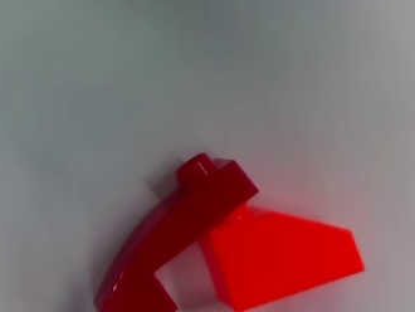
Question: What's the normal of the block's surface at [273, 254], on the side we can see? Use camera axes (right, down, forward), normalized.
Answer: [0.43, -0.15, -0.89]

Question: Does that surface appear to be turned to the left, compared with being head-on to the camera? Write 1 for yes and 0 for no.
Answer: 0

